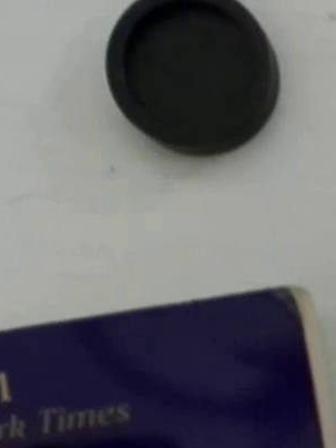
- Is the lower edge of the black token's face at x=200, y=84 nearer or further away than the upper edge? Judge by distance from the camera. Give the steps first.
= Normal (right, down, forward): [-0.31, -0.24, -0.92]
Result: nearer
